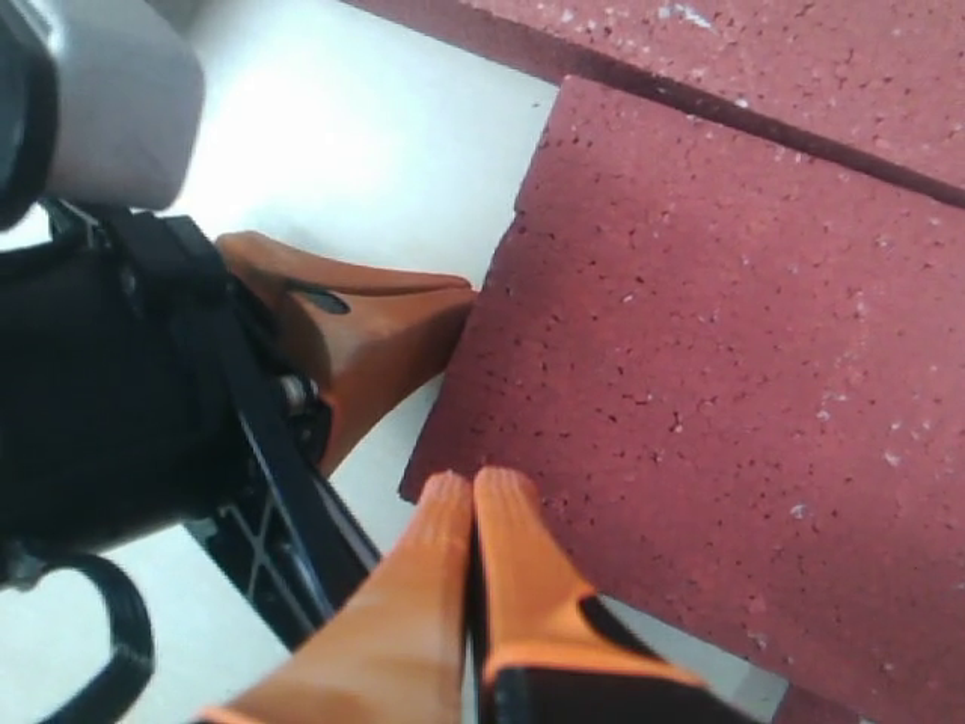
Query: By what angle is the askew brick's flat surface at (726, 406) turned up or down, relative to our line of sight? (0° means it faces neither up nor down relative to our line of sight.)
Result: 7° down.
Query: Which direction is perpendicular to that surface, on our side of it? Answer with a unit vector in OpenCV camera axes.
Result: x=-0.17, y=0.07, z=-0.98
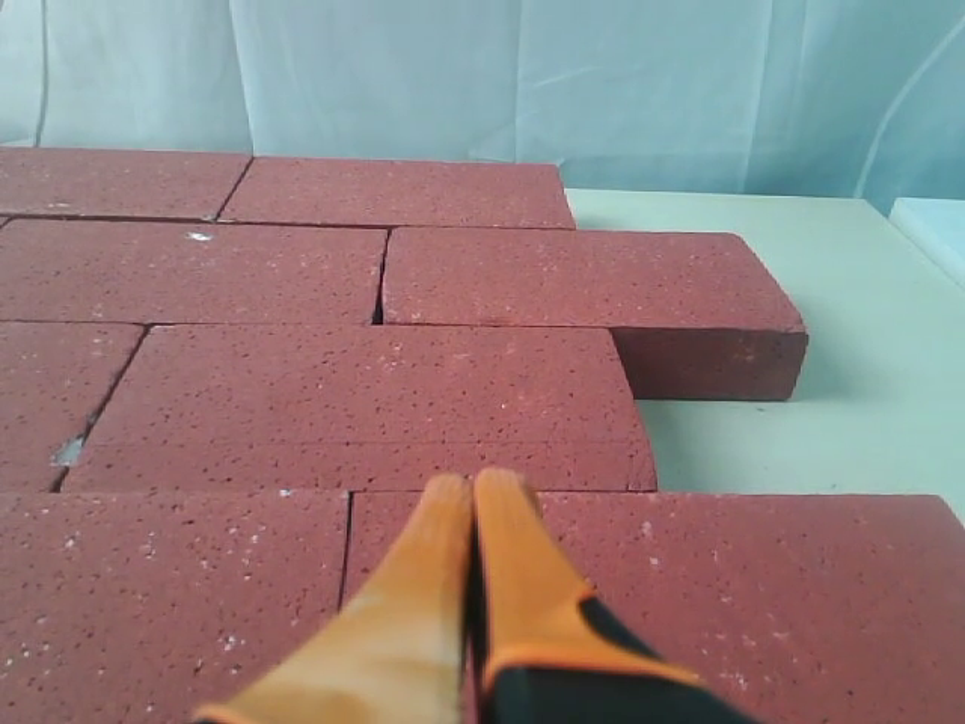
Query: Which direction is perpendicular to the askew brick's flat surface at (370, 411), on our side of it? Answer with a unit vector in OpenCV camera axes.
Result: x=0.04, y=-0.80, z=-0.59
